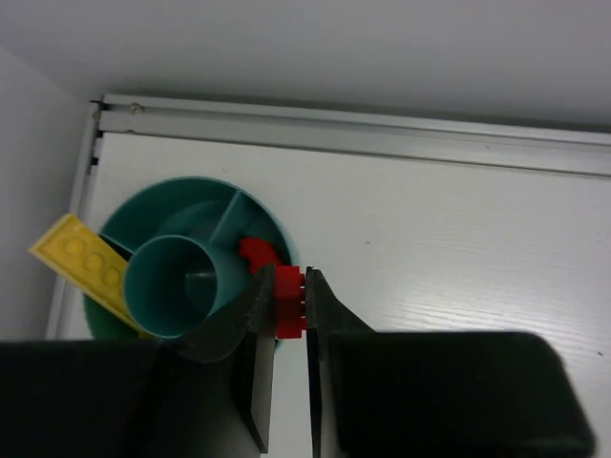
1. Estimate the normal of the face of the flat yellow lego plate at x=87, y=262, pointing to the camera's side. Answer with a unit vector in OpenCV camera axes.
(0.72, 0.05, -0.69)
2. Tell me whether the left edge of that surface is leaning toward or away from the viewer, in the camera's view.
toward the viewer
